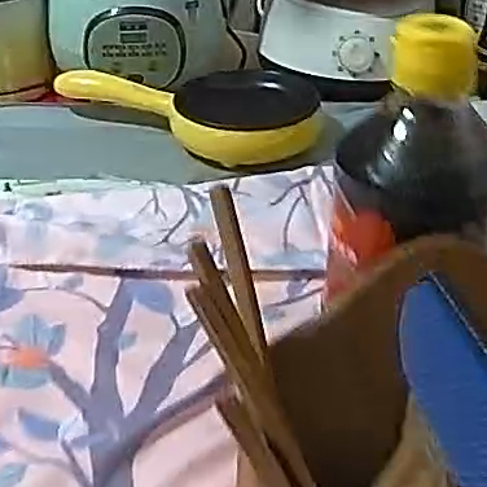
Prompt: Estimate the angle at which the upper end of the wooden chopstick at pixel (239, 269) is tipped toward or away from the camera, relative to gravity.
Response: 20 deg away

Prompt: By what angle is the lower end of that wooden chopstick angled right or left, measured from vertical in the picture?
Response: 14 deg right

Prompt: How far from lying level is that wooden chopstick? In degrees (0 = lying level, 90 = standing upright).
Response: 65 deg

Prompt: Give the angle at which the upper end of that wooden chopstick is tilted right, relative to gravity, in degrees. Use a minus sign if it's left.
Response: -16

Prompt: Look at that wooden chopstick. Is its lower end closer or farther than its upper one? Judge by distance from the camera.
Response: farther

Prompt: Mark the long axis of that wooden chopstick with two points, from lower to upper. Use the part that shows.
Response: (260, 355) and (218, 183)

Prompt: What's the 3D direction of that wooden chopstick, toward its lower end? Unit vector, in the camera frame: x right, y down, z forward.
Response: [0.24, 0.94, 0.24]

